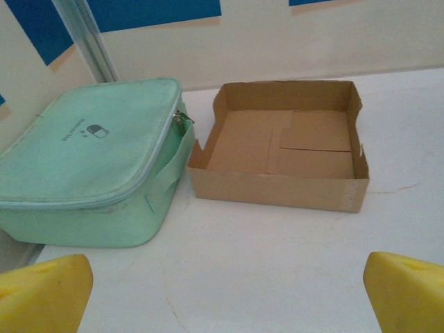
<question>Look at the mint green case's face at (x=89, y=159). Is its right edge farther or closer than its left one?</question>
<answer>closer</answer>
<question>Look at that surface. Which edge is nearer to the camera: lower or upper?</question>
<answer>lower</answer>
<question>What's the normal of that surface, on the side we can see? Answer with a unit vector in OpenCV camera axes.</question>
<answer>(-0.15, -0.70, -0.70)</answer>
